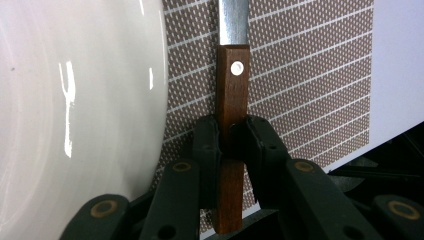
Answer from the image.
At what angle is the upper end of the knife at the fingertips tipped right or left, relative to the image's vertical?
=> 1 deg right.
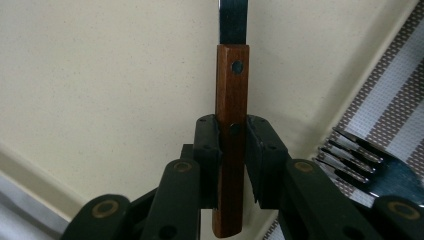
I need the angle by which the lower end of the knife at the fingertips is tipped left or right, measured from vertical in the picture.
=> 1 deg left.
